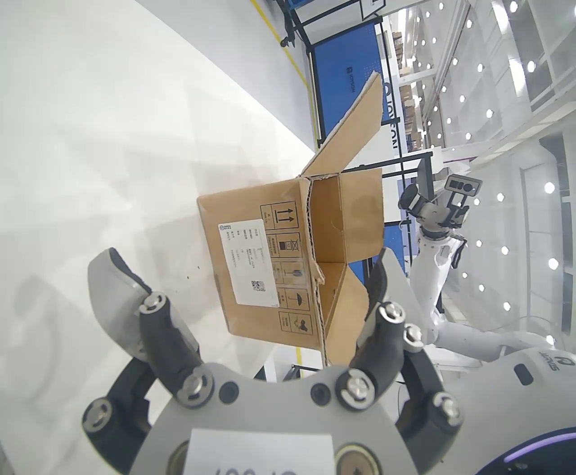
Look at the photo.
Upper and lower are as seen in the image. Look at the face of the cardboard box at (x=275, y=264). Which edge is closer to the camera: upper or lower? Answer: The upper edge.
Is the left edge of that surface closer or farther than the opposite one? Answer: Farther.
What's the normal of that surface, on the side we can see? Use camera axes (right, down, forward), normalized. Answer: x=-0.38, y=0.25, z=-0.89
